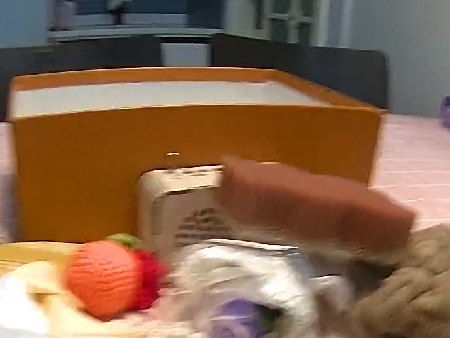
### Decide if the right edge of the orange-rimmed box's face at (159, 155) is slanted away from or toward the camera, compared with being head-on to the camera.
Away.

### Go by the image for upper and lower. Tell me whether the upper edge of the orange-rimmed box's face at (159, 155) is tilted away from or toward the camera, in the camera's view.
Toward.

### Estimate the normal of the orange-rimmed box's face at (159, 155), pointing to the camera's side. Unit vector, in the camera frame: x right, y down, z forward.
x=0.36, y=0.32, z=-0.87

